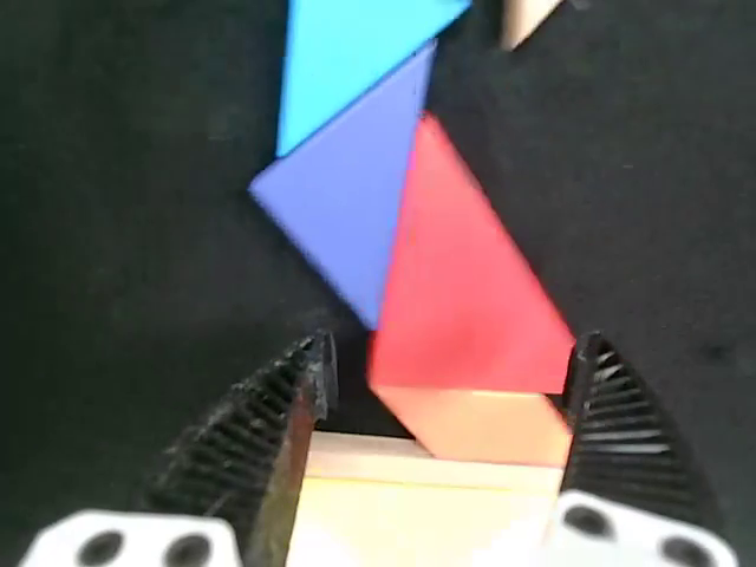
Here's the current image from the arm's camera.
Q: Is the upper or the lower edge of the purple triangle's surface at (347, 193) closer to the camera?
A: The upper edge.
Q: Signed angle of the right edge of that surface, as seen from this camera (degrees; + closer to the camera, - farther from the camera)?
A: -6
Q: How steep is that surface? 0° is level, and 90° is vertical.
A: 0°.
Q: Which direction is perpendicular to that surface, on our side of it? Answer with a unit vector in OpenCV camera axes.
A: x=0.15, y=0.43, z=-0.89
